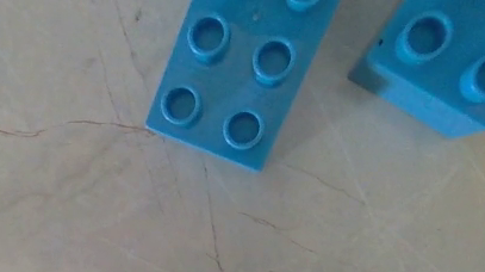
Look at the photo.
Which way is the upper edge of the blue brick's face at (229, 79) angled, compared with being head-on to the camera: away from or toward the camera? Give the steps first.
Normal (right, down, forward): [0.00, -0.09, -1.00]
Result: away
